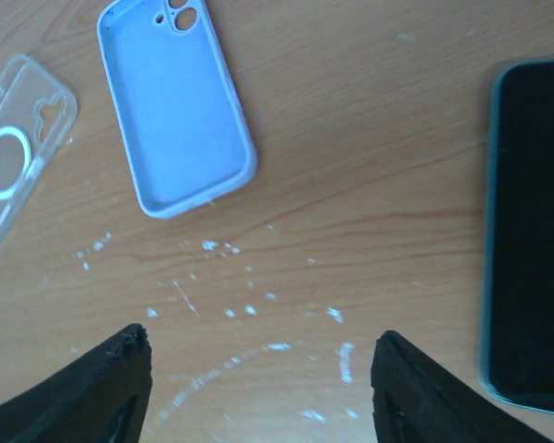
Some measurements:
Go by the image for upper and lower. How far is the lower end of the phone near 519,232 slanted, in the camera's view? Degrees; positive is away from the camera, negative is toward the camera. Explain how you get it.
Ends: lower 514,404; upper 524,62
Axis, upper to lower (right, down, forward): x=-0.07, y=1.00, z=-0.05
Result: -4
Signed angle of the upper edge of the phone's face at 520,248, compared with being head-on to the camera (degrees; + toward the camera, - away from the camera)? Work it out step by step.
Normal (right, down, forward): x=-0.30, y=-0.07, z=-0.95
Result: 0
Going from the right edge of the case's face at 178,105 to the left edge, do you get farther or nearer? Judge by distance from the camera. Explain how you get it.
Normal (right, down, forward): x=-0.28, y=-0.09, z=-0.96
Result: farther
